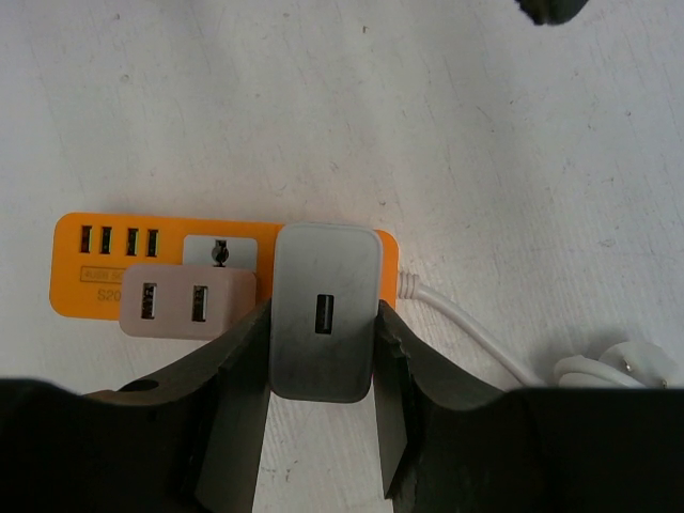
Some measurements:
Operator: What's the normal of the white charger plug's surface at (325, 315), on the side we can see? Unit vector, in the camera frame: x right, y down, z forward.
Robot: (0.03, 0.03, -1.00)
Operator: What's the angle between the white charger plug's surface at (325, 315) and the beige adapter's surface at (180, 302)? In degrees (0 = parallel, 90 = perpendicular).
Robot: 5 deg.
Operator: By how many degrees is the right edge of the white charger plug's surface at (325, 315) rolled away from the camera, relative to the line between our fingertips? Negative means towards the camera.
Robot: 2
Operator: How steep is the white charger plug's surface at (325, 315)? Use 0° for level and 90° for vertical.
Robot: 5 deg.
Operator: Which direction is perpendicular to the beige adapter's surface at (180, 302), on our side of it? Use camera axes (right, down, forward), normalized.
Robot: (-0.02, -0.05, -1.00)
